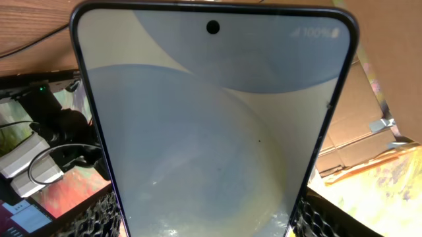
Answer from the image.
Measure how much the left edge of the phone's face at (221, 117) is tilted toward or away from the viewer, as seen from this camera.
Away from the viewer by 1 degree
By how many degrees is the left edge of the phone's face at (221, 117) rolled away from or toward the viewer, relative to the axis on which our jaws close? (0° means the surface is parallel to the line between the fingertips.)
Away from the viewer by 3 degrees
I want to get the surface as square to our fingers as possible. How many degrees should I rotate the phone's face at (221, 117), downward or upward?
0 degrees
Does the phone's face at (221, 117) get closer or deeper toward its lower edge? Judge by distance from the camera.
Deeper
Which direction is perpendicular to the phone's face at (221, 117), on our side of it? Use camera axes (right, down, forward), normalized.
(-0.05, 0.43, -0.90)
